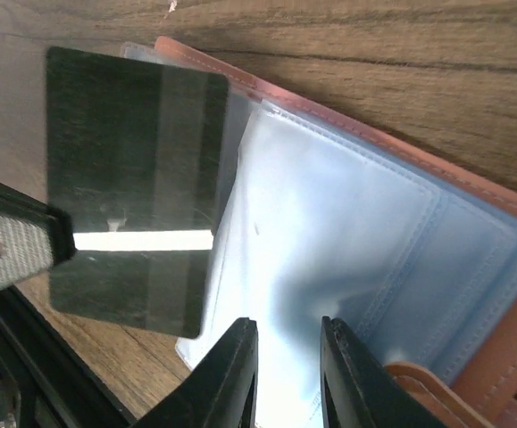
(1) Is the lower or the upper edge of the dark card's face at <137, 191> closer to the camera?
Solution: The upper edge
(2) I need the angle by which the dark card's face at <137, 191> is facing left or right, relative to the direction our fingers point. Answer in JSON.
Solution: {"direction": "left", "degrees": 3}
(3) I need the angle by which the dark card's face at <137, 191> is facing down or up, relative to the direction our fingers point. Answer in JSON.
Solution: {"direction": "up", "degrees": 8}
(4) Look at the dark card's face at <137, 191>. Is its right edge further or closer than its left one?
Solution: Closer
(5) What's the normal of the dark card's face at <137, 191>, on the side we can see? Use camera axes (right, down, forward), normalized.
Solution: [-0.14, 0.29, -0.95]
